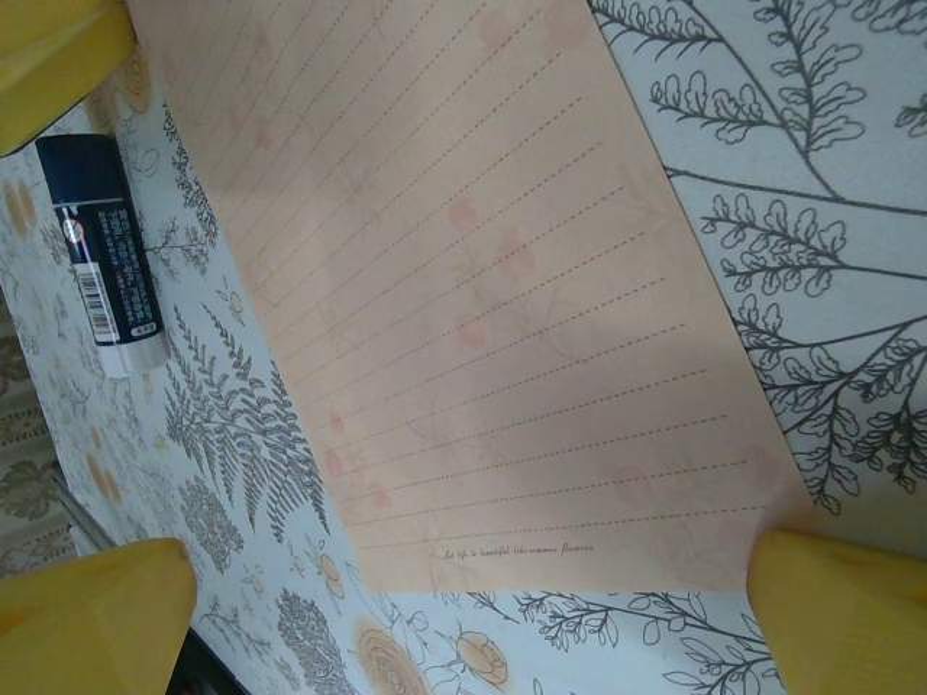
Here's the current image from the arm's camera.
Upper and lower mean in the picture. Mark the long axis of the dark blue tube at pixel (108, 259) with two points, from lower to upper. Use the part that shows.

(141, 372) and (71, 133)

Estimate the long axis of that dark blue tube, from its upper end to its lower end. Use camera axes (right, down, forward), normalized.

[0.09, 0.94, 0.32]

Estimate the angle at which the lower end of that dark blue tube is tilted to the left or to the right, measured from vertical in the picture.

Right by 16°.

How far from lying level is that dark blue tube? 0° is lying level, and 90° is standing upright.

1°.

